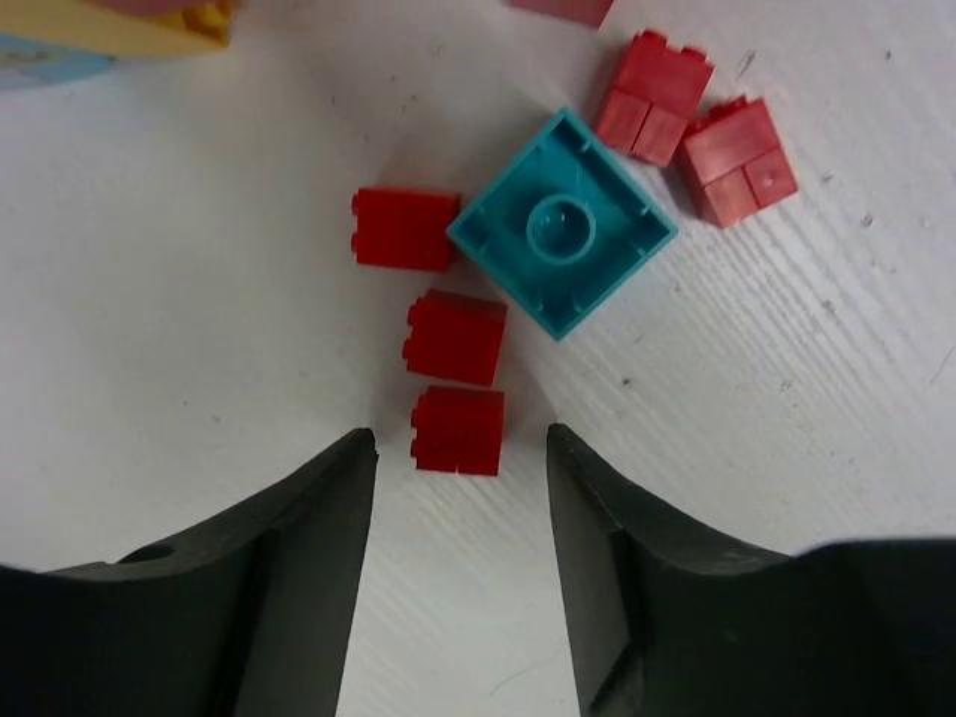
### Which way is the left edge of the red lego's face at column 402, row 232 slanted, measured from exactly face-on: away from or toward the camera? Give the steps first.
Normal (right, down, forward): (-0.10, 0.39, -0.92)
Result: Away

